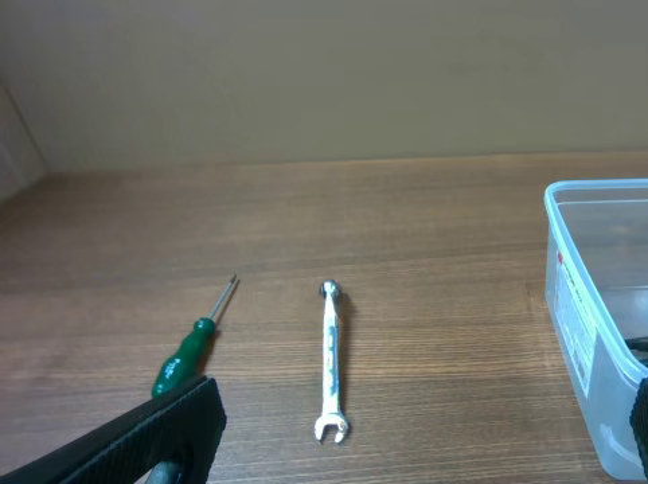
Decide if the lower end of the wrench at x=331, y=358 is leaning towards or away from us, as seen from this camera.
Towards us.
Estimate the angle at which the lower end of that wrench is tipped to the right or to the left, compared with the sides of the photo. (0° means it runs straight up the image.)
0 deg.
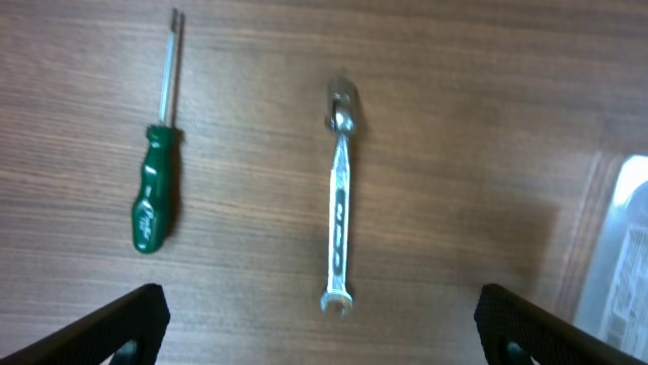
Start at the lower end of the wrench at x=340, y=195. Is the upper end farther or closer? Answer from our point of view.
Closer.
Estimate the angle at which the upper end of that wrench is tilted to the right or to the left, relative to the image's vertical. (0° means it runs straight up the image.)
To the right by 2 deg.
